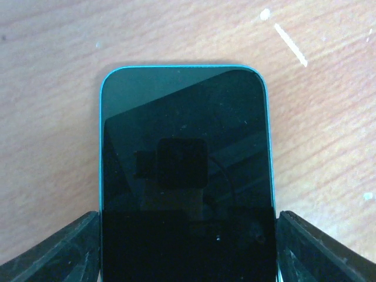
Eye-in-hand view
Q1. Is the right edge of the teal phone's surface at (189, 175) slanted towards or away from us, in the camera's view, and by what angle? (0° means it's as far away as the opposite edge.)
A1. 4° away from us.

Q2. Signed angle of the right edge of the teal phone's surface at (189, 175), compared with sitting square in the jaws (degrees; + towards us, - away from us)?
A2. -4

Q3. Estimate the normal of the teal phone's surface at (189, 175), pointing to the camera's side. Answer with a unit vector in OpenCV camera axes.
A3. [0.06, -0.09, -0.99]

